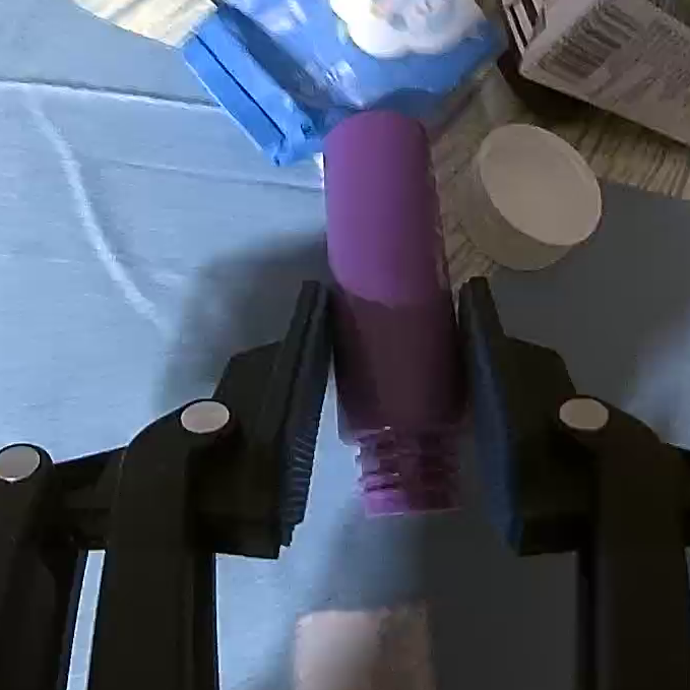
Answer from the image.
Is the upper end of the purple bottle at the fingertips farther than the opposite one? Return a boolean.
true
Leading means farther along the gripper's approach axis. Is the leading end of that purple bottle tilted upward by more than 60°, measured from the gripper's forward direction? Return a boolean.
false
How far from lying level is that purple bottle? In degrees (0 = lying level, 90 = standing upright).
5°
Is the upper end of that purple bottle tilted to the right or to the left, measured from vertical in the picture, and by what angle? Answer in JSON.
{"direction": "left", "degrees": 6}
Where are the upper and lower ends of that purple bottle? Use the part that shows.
(371, 110) and (410, 513)
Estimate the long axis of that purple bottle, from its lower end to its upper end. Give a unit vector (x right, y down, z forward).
(-0.07, -0.98, 0.20)
